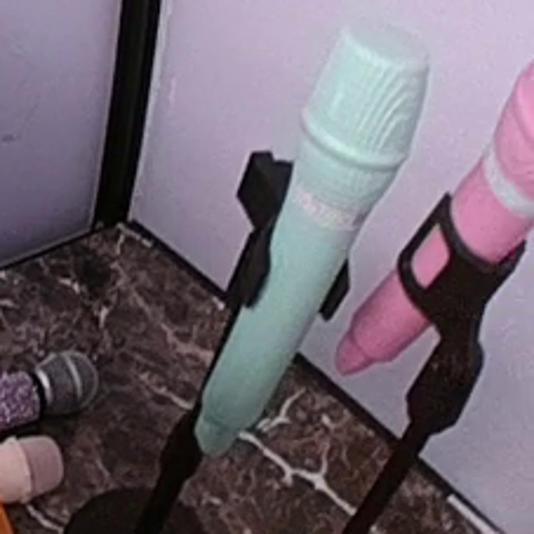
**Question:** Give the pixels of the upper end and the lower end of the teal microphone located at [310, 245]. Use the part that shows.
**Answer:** [393, 27] and [203, 451]

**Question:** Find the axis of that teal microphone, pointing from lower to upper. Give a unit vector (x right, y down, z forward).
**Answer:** x=0.31, y=-0.69, z=-0.65

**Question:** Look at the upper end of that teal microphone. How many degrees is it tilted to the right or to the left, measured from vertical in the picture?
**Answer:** right by 24°

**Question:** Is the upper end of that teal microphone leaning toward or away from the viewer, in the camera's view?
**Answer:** toward

